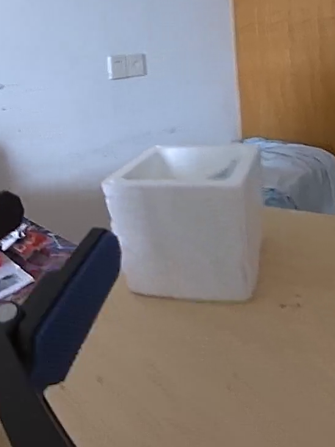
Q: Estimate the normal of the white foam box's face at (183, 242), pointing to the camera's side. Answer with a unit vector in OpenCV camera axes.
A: x=-0.35, y=0.44, z=-0.83
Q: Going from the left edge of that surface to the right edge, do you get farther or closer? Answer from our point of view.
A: closer
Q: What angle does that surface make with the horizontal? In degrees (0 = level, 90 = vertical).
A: 89°
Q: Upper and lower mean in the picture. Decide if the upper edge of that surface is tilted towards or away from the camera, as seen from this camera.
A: towards
